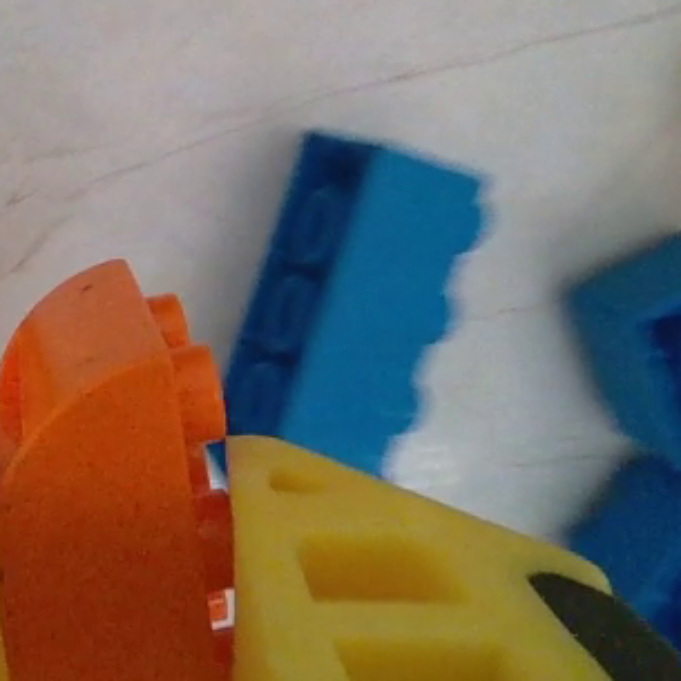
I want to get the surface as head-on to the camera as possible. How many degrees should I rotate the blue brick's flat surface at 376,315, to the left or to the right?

Turn it 25° to the left

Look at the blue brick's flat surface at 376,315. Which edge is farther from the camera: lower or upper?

The lower edge

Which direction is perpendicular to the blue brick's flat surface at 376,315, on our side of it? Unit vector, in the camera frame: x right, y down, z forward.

[0.36, 0.30, -0.88]

